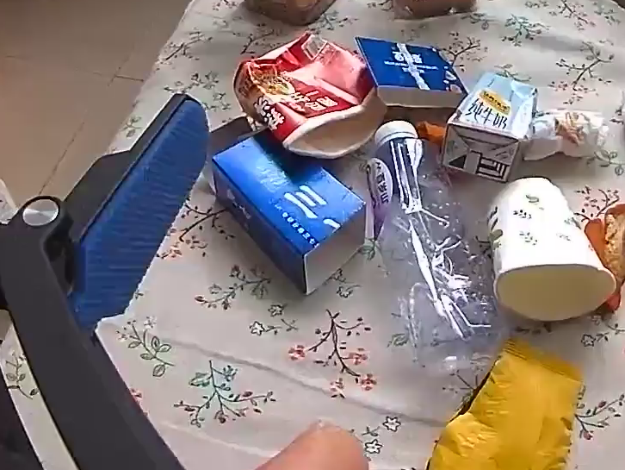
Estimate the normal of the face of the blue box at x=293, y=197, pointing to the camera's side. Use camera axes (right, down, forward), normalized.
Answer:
[-0.10, -0.54, -0.84]
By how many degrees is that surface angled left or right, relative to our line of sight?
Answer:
Left by 8°
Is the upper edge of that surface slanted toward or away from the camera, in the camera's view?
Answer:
Away
